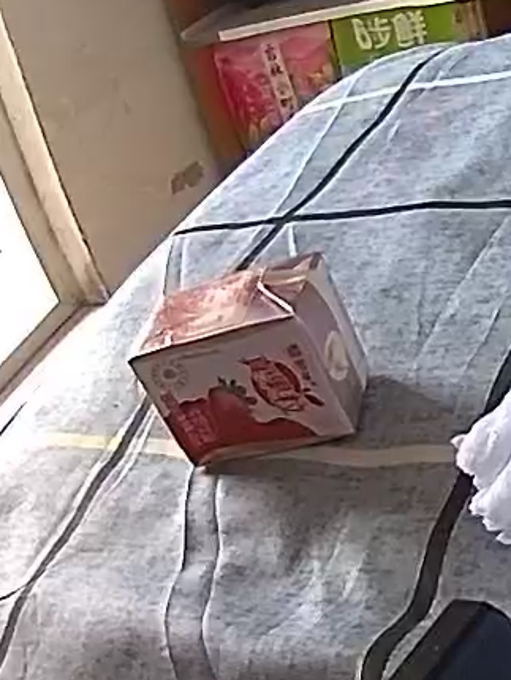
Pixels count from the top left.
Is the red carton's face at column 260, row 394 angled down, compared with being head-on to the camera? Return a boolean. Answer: True
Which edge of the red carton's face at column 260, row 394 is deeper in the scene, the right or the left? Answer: Left.
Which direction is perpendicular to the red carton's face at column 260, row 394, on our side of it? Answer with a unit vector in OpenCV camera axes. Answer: [-0.34, 0.58, -0.74]
